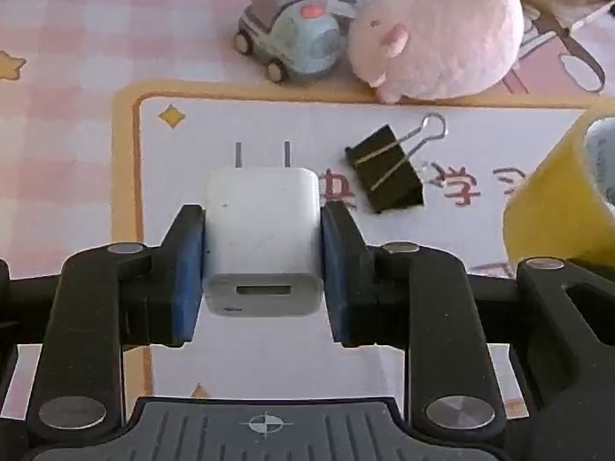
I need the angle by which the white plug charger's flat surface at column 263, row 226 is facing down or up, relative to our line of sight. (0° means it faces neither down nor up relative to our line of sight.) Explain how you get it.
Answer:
Normal (right, down, forward): x=0.03, y=-0.49, z=-0.87
Result: 29 degrees up
